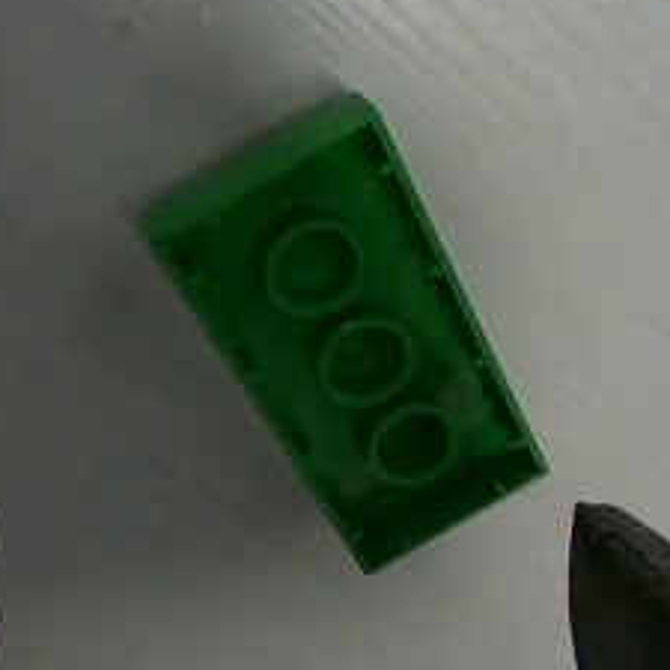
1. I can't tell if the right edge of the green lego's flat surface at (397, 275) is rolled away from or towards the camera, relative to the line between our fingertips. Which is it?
Away
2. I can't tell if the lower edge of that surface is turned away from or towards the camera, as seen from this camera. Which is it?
Away
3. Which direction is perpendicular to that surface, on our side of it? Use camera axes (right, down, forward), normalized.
(0.17, 0.49, -0.86)
